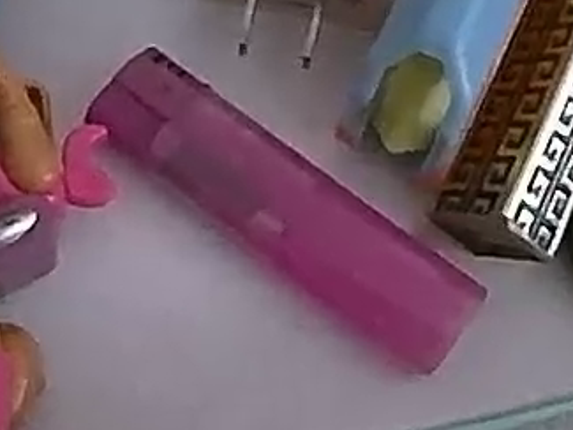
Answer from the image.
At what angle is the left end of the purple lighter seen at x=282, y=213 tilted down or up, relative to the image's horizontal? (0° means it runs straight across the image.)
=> 38° up
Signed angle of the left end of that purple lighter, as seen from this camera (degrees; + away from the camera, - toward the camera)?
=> 6
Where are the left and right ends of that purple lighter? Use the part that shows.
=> x=109, y=77 and x=457, y=347
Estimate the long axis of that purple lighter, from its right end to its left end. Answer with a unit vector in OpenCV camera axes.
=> [-0.78, -0.61, 0.09]
